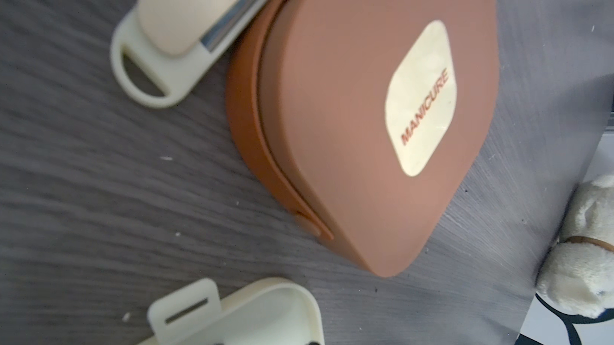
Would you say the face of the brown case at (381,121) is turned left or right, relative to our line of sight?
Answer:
Right
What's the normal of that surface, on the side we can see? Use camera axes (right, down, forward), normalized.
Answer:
(0.67, 0.12, -0.73)
